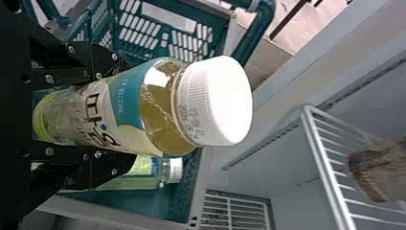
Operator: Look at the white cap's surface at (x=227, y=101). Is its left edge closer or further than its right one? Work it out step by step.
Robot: Normal (right, down, forward): x=0.71, y=-0.09, z=-0.70
Result: closer
